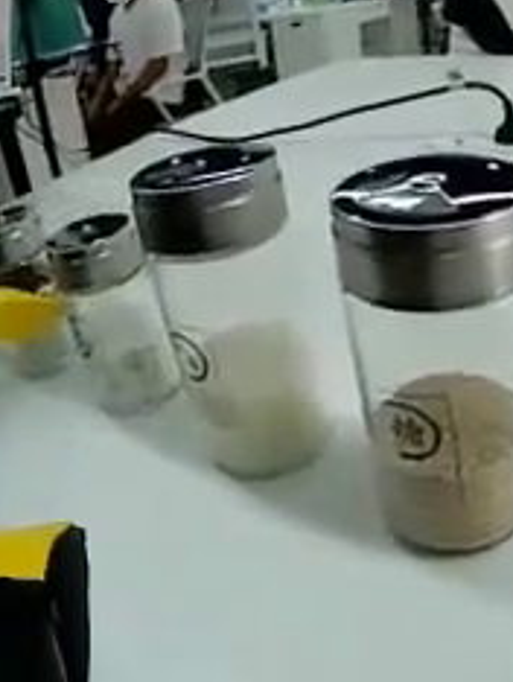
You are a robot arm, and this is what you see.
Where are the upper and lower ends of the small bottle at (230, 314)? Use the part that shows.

(191, 151) and (279, 475)

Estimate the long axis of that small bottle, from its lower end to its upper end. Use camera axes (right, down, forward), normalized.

[-0.22, -0.85, -0.49]

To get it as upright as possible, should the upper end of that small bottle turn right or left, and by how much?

0 degrees.

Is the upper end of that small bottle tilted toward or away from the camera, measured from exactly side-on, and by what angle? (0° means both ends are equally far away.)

28 degrees toward.

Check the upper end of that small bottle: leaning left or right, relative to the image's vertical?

Left.

